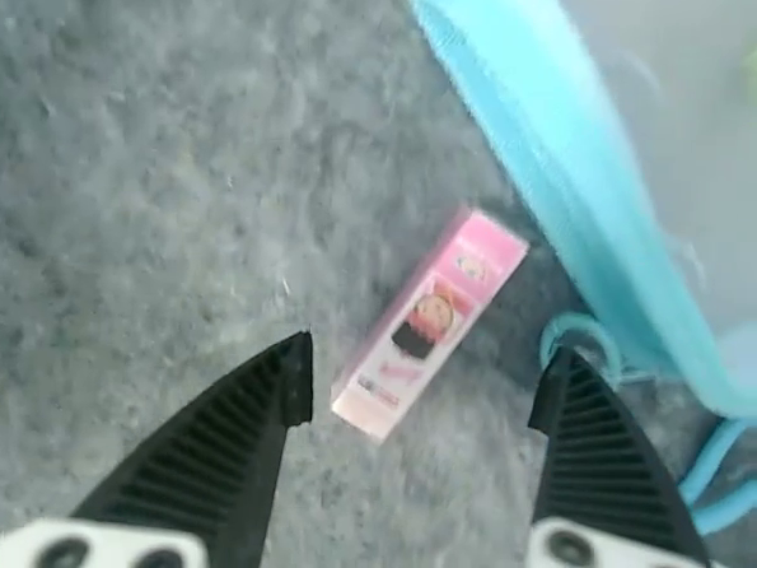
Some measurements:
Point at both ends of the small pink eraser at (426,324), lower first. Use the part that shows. (351,426) and (501,224)
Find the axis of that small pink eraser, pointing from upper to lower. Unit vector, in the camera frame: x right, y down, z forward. (-0.56, 0.79, 0.24)
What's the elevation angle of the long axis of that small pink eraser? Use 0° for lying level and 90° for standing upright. 4 deg
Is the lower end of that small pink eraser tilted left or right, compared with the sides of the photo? Left
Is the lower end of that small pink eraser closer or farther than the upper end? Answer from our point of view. Farther
